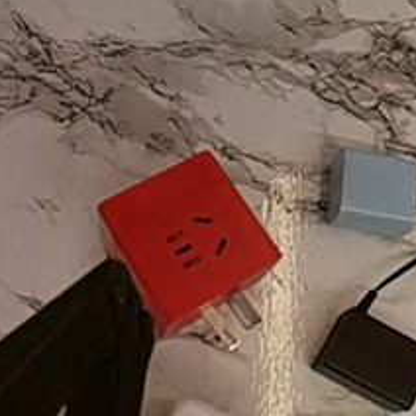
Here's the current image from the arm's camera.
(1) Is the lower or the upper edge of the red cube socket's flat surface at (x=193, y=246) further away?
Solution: The upper edge
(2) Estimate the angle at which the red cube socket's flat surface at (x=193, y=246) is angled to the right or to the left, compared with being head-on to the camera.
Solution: To the right by 5 degrees
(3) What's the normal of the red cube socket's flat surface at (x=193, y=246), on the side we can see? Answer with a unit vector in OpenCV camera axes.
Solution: [0.10, -0.32, -0.94]
